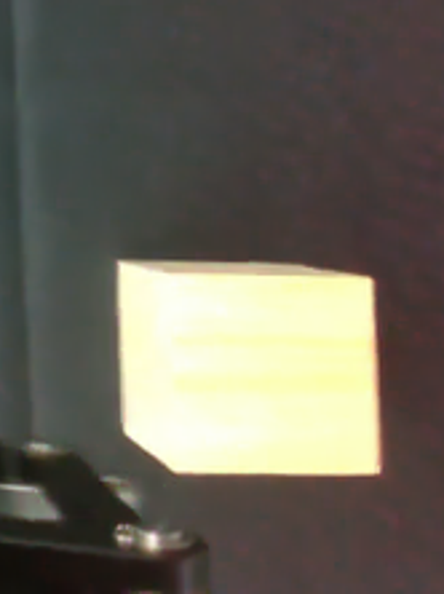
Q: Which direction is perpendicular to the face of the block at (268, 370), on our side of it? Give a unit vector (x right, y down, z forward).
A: x=0.27, y=0.04, z=-0.96
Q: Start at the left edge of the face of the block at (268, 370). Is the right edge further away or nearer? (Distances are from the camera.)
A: further away
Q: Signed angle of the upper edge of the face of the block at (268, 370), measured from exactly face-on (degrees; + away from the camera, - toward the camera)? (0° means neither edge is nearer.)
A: -6
